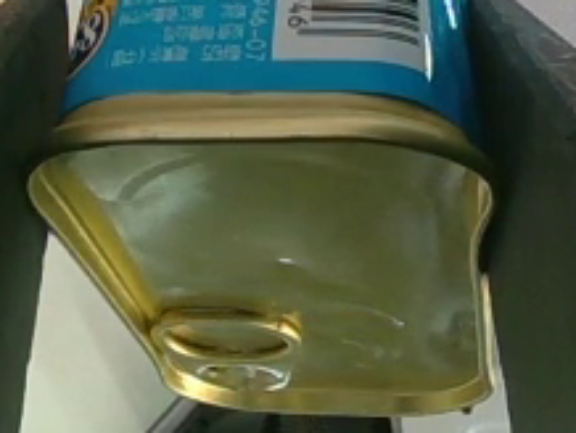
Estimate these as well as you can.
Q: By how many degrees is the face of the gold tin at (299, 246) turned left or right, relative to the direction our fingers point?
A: 4 degrees left
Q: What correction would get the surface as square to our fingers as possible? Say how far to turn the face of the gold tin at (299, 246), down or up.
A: Turn it 4 degrees down
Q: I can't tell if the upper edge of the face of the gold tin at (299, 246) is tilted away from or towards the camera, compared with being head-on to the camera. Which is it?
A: Towards
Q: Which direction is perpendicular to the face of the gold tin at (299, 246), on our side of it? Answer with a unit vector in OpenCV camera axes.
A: (-0.06, 0.90, -0.44)
